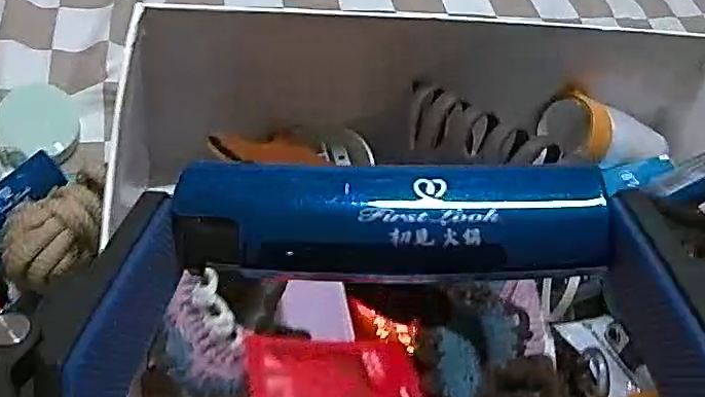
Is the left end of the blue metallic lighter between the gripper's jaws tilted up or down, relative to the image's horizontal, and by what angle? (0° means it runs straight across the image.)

up by 1°

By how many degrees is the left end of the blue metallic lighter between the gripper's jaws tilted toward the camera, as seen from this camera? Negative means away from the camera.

-2

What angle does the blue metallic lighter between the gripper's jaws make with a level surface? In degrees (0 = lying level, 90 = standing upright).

14°

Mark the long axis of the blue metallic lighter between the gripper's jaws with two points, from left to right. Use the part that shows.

171,212 and 609,221

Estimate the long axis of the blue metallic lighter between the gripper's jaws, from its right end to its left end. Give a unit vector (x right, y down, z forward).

(-1.00, -0.03, 0.08)

